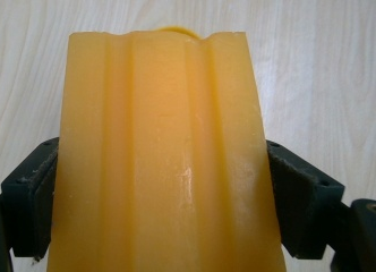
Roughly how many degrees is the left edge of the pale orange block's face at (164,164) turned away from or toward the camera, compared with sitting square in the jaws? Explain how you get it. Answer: Normal (right, down, forward): (0.19, -0.23, -0.95)
Line between the fingertips: (0.98, 0.00, 0.21)
Result: 1 deg away
